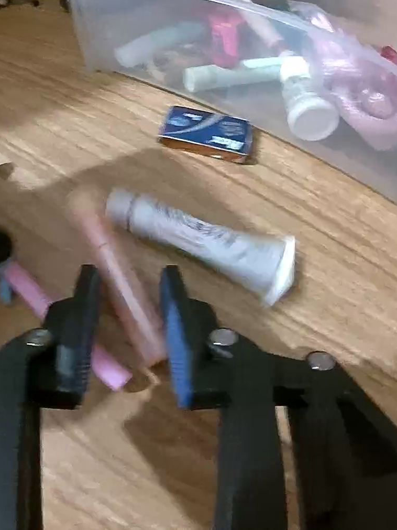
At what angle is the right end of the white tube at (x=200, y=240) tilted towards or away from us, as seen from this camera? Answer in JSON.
{"direction": "towards", "degrees": 7}

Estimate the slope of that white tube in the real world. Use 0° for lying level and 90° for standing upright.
1°.

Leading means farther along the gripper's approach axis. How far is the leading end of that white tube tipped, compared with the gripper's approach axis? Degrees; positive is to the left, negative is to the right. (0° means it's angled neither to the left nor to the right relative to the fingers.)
62

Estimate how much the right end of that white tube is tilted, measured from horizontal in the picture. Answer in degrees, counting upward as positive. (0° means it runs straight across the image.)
-23

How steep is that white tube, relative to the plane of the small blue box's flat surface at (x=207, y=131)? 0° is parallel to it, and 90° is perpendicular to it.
0°.

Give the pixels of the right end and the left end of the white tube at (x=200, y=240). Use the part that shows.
(x=293, y=280) and (x=107, y=200)

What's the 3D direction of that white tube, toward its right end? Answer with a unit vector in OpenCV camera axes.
(0.91, 0.41, -0.09)

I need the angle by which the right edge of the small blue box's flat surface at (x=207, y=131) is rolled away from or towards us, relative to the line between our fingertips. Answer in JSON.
{"direction": "towards", "degrees": 7}

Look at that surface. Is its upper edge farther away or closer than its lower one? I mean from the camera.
Farther away.

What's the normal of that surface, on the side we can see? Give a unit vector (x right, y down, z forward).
(0.08, -0.38, -0.92)

